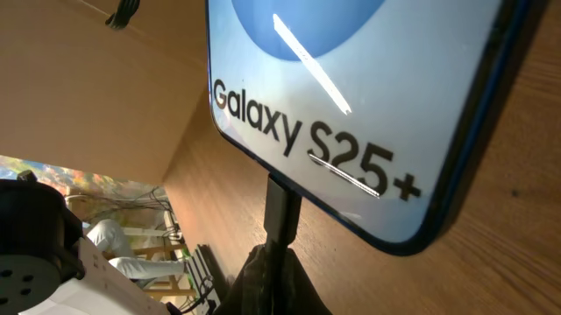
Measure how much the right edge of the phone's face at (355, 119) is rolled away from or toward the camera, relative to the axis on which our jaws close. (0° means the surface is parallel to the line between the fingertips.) toward by 52°
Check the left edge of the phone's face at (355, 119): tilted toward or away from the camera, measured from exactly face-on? away
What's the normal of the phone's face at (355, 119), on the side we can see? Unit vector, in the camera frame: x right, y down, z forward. (-0.79, 0.19, -0.59)
